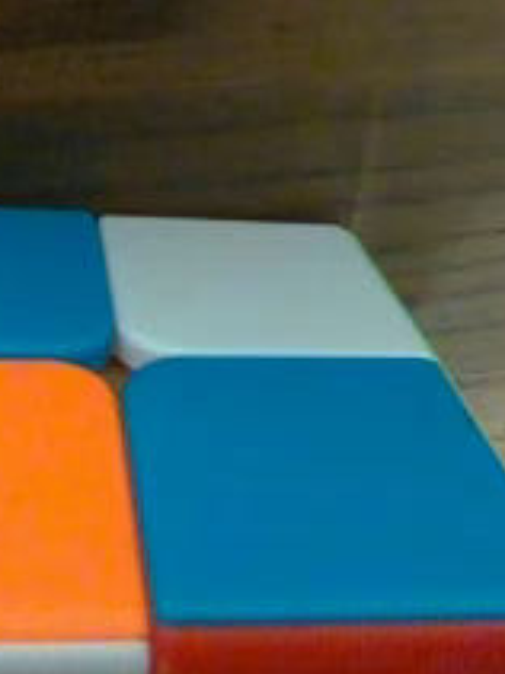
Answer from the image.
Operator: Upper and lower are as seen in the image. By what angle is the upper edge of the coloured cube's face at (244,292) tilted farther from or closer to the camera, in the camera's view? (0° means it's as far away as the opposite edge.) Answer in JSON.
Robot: {"direction": "farther", "degrees": 60}
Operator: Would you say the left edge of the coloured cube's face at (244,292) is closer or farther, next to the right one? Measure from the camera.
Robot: closer
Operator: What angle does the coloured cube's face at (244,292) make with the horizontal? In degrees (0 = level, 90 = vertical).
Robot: 89 degrees
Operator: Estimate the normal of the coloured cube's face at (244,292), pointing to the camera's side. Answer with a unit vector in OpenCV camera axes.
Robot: x=0.15, y=-0.84, z=-0.52
